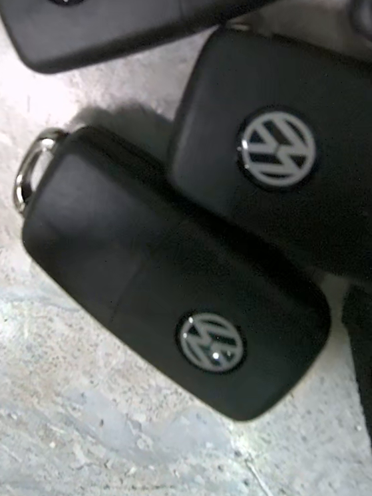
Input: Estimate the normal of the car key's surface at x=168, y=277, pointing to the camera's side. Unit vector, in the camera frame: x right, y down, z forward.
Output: [-0.16, 0.40, -0.90]
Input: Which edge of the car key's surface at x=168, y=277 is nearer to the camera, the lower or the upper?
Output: The upper edge
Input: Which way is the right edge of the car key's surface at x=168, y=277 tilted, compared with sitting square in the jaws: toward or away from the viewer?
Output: Toward the viewer
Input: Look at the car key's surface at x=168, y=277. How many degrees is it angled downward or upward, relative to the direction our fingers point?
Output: 18 degrees upward
